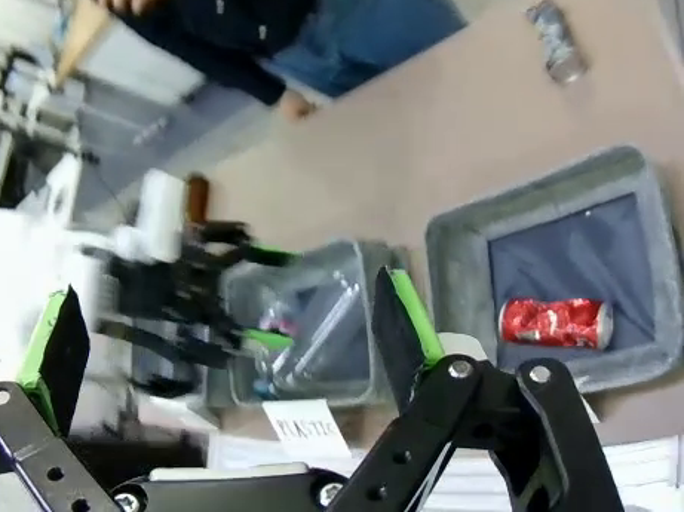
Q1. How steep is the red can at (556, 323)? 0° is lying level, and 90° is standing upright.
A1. 3°.

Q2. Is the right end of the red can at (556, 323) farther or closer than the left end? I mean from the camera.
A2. Closer.

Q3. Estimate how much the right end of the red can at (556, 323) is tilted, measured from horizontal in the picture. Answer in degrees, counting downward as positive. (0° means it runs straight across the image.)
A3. 3

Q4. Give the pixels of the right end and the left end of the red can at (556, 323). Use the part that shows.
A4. (612, 325) and (498, 319)

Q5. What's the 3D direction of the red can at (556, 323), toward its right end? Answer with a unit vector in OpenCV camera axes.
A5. [0.75, 0.04, -0.66]

